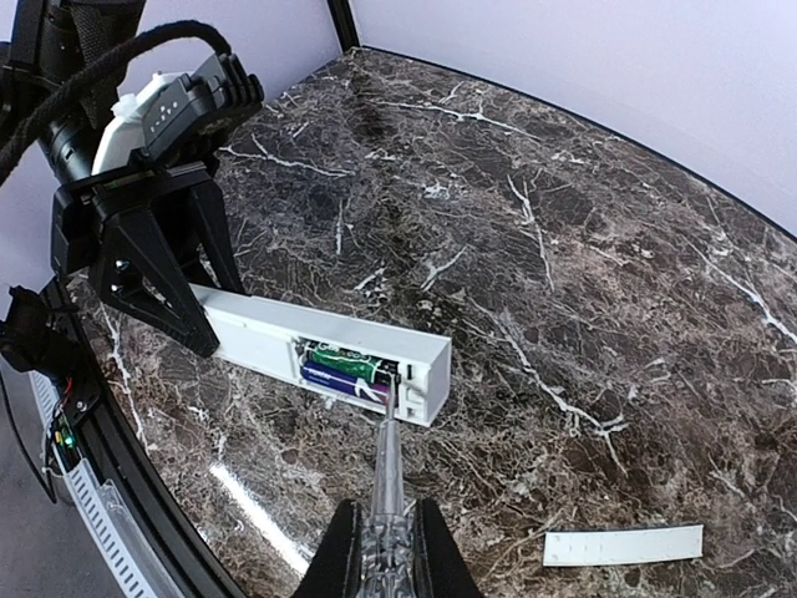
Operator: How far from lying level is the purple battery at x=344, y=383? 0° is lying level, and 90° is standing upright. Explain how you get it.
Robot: Ends: left x=301, y=368; right x=387, y=398
Axis, right to left (right, down, forward): (-0.91, -0.21, 0.36)
Up: (-0.16, -0.50, -0.85)
Result: 3°
